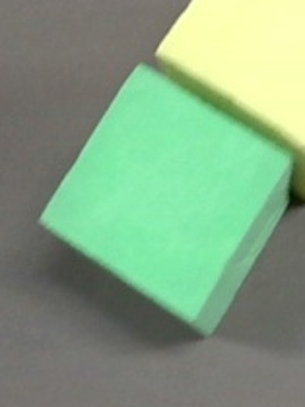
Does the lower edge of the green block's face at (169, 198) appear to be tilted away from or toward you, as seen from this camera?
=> Toward.
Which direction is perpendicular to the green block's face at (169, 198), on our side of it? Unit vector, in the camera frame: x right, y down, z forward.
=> (-0.15, -0.26, -0.96)
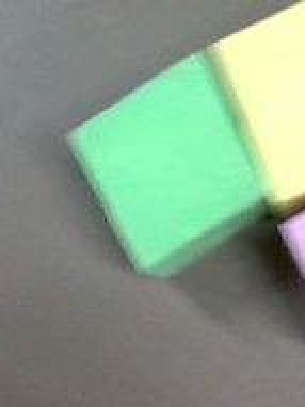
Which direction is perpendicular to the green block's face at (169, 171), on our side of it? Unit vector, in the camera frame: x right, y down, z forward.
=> (-0.15, -0.14, -0.98)
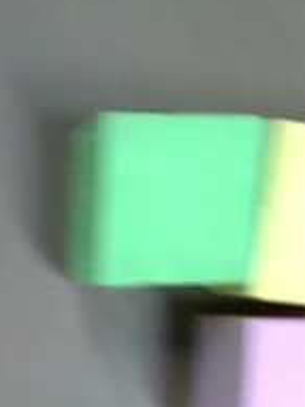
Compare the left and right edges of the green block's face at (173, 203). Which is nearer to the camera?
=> The left edge.
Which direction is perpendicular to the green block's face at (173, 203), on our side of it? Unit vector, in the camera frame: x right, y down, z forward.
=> (0.28, -0.06, -0.96)
